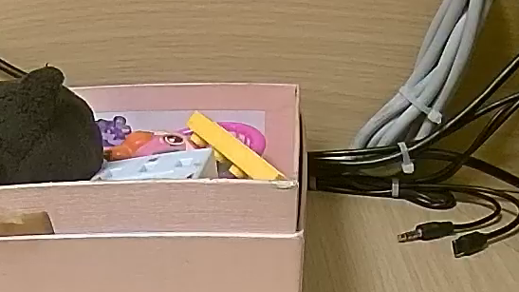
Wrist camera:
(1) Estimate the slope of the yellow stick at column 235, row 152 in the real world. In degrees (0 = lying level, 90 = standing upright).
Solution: 16 degrees
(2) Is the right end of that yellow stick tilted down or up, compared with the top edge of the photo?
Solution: down
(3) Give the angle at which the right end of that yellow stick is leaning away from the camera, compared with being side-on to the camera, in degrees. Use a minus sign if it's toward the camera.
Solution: -41
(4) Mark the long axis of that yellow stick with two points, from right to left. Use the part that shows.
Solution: column 283, row 187 and column 187, row 119
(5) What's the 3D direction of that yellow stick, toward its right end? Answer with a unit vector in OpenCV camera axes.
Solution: [0.62, 0.45, -0.64]
